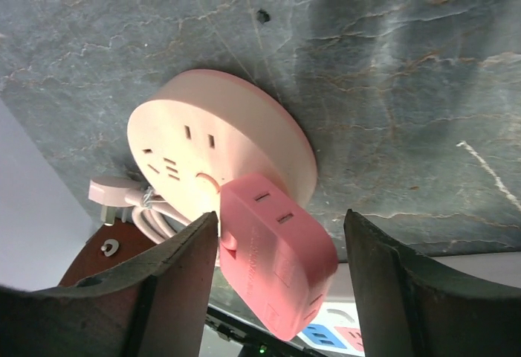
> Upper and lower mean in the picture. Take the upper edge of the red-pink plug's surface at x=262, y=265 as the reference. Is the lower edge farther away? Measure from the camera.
yes
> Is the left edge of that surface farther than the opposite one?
yes
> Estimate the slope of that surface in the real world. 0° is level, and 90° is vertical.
24 degrees
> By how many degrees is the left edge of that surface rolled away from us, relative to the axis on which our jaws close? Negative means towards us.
44
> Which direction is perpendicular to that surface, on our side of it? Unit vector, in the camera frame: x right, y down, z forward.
[-0.74, 0.35, -0.57]
